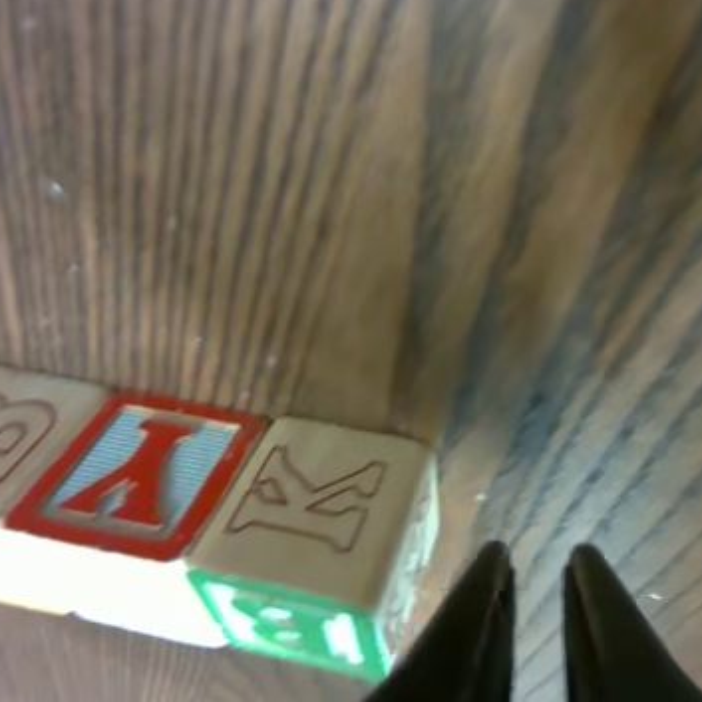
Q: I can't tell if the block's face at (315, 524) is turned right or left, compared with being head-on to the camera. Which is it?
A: Left
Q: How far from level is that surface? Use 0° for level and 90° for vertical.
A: 80 deg
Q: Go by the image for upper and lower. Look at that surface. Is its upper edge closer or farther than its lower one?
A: Farther
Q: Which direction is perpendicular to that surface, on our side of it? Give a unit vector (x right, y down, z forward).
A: (-0.18, -0.59, -0.79)
